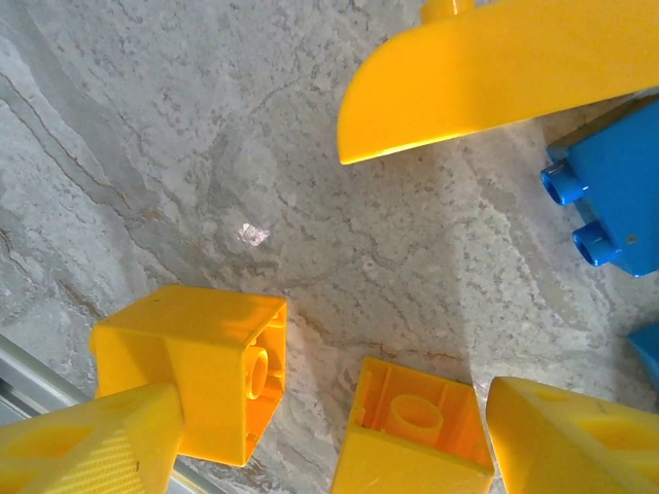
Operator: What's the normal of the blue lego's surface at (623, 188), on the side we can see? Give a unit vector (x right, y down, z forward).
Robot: (-0.25, 0.26, -0.93)
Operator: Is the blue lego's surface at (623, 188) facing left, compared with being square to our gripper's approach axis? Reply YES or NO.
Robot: YES
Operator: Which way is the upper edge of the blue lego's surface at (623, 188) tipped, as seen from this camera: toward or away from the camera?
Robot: Toward
